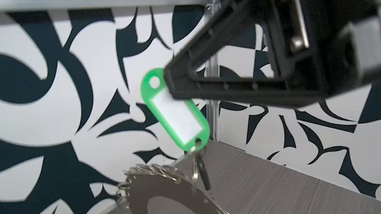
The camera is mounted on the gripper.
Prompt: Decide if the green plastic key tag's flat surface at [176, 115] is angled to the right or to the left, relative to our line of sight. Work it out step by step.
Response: Normal (right, down, forward): x=-0.14, y=-0.07, z=-0.99
Result: left

